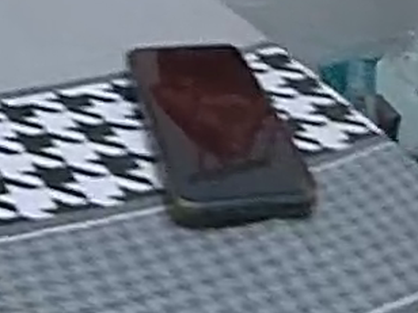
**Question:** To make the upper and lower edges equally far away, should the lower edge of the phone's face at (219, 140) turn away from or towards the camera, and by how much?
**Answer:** turn it away from the camera by 57 degrees

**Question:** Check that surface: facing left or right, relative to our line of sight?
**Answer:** right

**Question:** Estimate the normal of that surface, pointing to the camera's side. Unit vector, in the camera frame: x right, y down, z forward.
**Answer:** [0.11, -0.83, -0.55]

